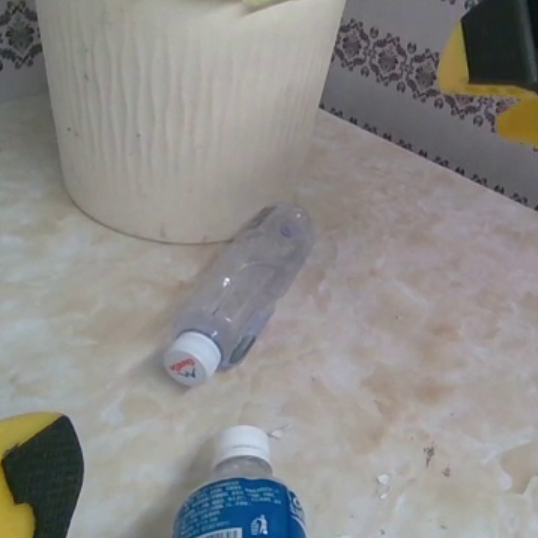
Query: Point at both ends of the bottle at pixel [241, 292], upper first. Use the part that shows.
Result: [295, 205] and [184, 384]
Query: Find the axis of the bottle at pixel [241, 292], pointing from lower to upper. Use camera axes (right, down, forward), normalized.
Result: (0.34, -0.58, 0.74)
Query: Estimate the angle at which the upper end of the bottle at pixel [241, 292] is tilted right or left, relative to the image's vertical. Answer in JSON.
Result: {"direction": "right", "degrees": 32}
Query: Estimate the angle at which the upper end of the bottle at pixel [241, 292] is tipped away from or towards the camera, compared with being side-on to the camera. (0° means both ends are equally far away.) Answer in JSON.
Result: {"direction": "away", "degrees": 46}
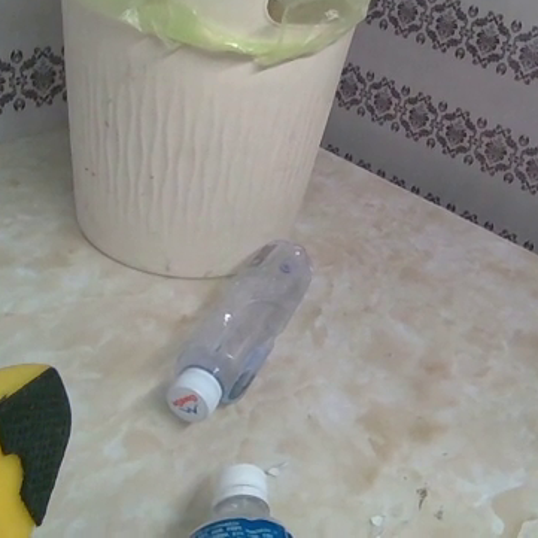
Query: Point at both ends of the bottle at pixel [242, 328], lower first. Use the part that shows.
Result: [181, 418] and [299, 245]
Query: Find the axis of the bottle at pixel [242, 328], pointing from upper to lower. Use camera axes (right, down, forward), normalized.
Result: (-0.39, 0.55, -0.74)
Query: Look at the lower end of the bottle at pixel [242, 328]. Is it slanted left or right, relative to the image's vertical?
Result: left
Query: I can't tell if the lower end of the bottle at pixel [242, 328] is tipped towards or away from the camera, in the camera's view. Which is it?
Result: towards
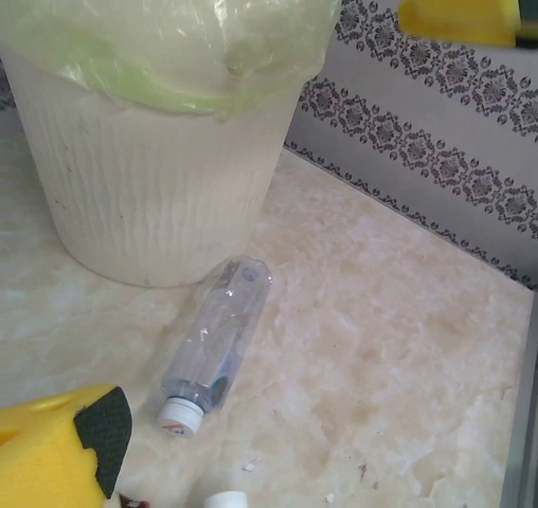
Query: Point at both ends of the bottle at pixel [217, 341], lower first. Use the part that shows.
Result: [171, 432] and [258, 260]
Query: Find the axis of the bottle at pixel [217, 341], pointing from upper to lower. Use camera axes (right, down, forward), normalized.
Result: (-0.32, 0.66, -0.68)
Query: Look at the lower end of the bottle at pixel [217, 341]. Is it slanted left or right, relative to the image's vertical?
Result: left
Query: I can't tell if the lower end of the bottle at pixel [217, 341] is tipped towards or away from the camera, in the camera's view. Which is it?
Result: towards
